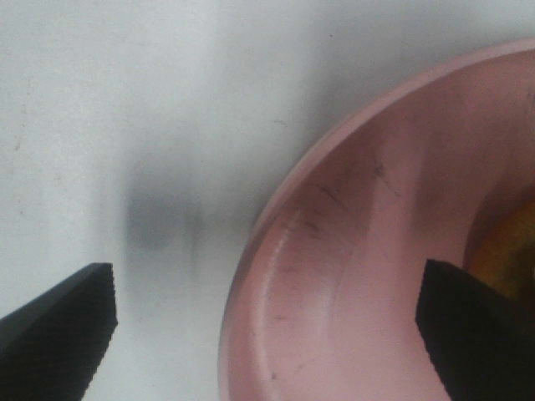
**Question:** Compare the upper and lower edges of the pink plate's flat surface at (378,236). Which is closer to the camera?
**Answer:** upper

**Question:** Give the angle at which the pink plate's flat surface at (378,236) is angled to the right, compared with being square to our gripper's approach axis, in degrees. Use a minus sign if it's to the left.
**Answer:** 5

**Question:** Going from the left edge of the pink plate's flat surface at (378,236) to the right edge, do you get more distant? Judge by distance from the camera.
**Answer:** yep

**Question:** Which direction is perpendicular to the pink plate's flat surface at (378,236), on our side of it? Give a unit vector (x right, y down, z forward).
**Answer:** (0.11, 0.32, -0.94)

